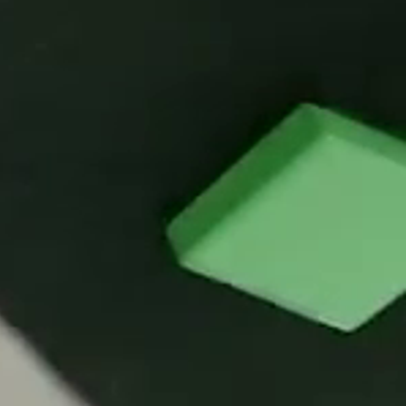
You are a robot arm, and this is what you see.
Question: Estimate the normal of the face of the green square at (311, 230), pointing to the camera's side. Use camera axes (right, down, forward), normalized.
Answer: x=0.33, y=0.74, z=-0.59

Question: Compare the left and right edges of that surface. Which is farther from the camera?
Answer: Right

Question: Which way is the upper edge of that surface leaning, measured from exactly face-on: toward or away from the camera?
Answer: Toward

